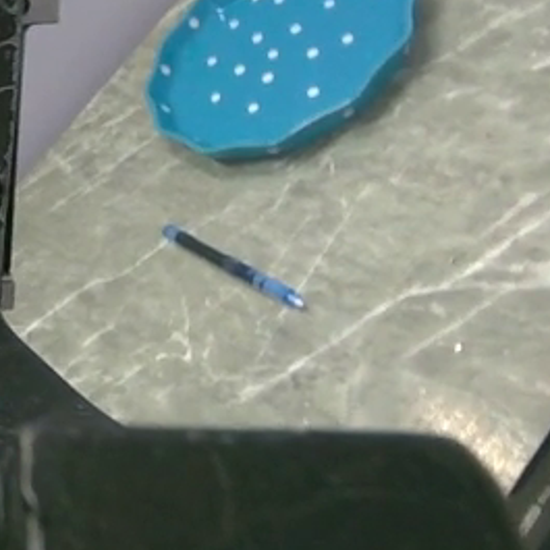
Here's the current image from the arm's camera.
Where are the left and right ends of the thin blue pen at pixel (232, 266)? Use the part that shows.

(163, 228) and (305, 306)

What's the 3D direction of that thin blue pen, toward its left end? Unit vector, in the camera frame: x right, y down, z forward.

[-0.68, -0.37, 0.63]

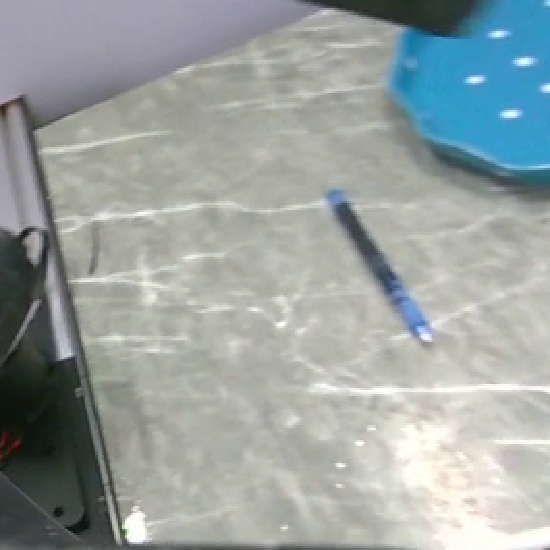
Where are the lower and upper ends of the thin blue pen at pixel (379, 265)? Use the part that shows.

(431, 343) and (329, 191)

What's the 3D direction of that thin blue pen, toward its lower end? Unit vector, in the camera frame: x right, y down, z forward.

[0.36, 0.71, -0.61]

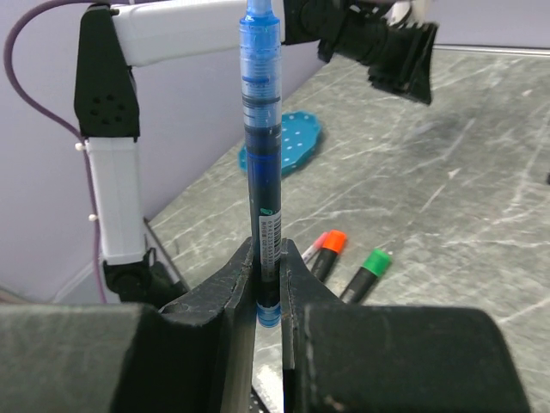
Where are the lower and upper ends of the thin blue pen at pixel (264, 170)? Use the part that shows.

(269, 326) and (259, 0)

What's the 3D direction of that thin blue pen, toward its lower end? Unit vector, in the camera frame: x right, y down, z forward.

[0.01, 0.81, 0.58]

